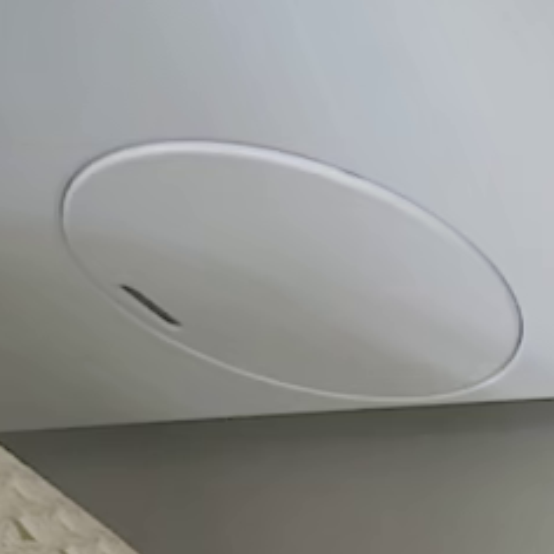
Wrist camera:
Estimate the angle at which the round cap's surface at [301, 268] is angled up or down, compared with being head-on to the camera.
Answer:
58 degrees down
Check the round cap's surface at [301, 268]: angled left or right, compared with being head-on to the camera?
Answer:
left
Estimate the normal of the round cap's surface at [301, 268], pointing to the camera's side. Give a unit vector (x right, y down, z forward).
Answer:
(-0.27, 0.82, -0.50)
